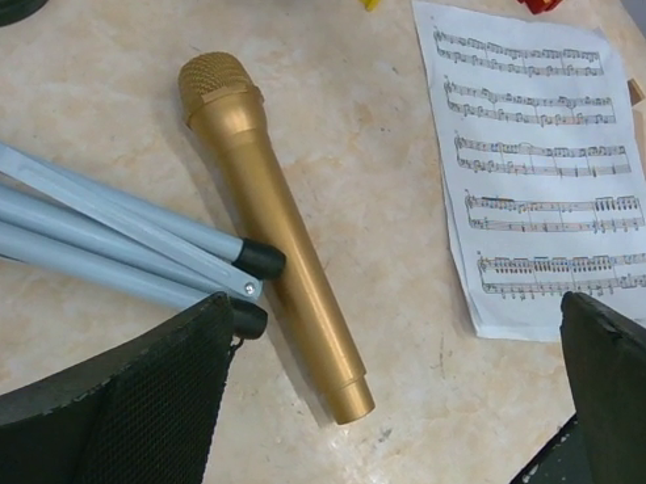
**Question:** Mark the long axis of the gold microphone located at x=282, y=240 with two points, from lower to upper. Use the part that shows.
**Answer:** x=359, y=418 and x=202, y=54

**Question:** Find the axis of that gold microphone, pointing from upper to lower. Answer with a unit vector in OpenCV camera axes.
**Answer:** (0.39, 0.92, -0.07)

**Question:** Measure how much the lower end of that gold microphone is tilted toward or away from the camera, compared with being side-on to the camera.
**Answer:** Toward the camera by 7 degrees.

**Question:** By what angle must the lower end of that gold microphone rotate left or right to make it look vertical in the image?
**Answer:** Turn it left by 23 degrees.

